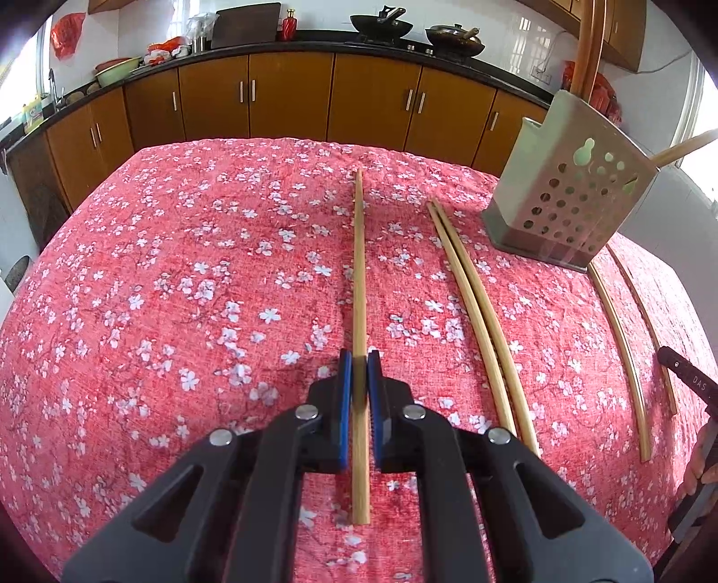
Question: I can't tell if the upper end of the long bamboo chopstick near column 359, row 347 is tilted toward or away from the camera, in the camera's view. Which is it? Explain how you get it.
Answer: Ends: upper column 358, row 167; lower column 359, row 524
Axis, lower to upper (right, down, forward): (0.00, -0.78, 0.63)
Result: away from the camera

